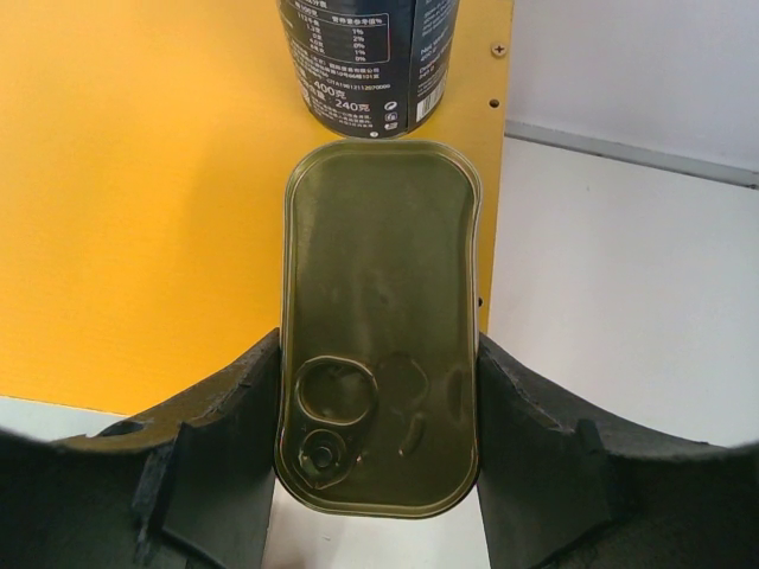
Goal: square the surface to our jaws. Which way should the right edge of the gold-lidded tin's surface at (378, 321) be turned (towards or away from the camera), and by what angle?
Turn it away from the camera by 7 degrees

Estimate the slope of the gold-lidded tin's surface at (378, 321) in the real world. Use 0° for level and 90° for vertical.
10 degrees

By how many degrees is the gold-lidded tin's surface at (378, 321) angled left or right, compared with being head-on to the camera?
Left by 7 degrees

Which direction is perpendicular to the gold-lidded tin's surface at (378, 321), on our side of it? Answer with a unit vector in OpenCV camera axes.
(-0.12, -0.13, -0.98)

